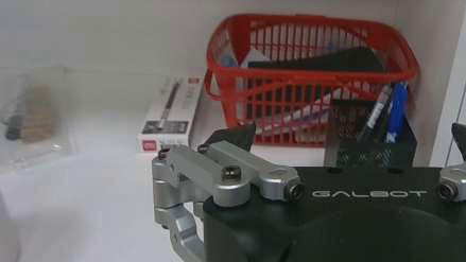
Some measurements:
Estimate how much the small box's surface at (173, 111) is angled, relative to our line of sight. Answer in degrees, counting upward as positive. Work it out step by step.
Normal (right, down, forward): [-0.04, -0.80, -0.59]
Result: 57
